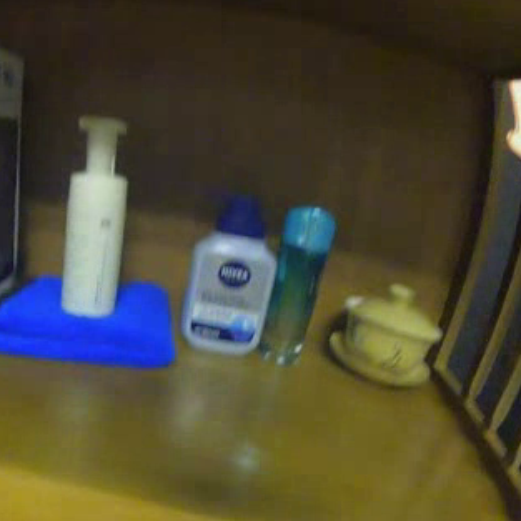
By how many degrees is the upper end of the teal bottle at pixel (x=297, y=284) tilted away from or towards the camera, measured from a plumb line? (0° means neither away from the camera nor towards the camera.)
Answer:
1 deg away.
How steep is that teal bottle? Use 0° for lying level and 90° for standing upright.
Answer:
87 deg.
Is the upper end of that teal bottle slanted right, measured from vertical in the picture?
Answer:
Yes.
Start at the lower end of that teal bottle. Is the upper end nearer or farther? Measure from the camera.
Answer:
Nearer.
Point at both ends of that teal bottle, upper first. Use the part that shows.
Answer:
(x=311, y=204) and (x=277, y=365)
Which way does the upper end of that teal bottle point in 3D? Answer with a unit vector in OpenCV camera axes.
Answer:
x=0.17, y=-0.95, z=-0.24
